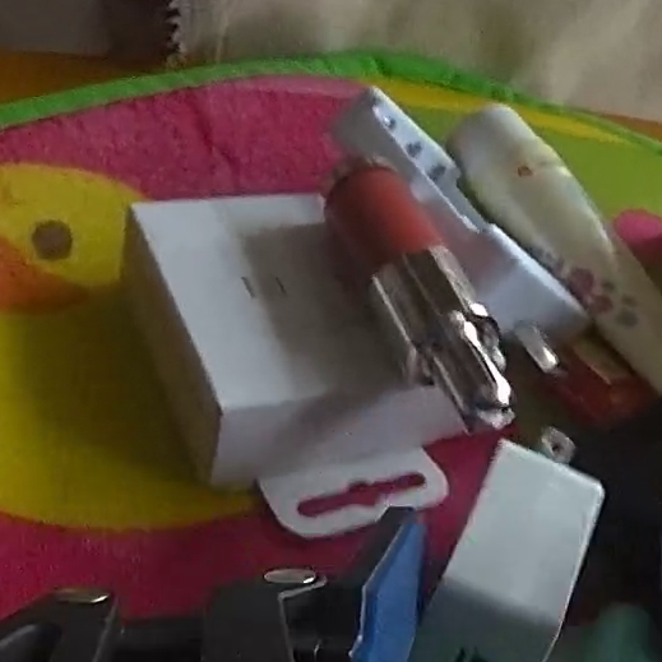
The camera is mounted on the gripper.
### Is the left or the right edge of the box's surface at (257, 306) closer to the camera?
left

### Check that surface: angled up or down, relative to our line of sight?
up

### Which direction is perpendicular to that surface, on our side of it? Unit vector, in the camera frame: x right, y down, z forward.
(0.22, -0.74, -0.64)

